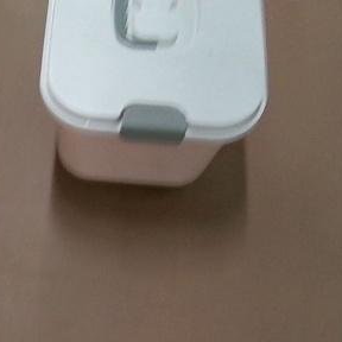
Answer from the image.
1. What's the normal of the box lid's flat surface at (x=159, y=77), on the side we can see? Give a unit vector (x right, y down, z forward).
(0.23, -0.54, -0.81)
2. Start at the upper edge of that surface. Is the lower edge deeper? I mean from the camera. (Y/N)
N
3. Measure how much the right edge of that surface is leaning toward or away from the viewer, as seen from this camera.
Away by 15°
